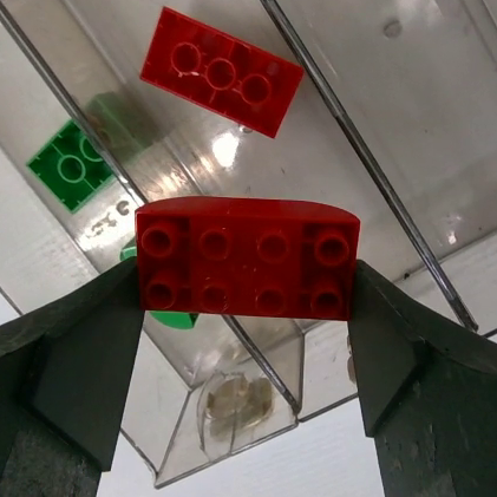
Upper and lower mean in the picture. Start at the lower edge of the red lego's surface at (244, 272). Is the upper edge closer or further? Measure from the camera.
Closer
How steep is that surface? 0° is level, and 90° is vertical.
2°
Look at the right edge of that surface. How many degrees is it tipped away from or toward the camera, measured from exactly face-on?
Toward by 8°
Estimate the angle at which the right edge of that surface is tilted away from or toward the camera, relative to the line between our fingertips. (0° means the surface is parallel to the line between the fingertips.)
Toward by 5°
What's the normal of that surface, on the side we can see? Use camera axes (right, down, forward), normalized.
x=-0.12, y=0.33, z=-0.94
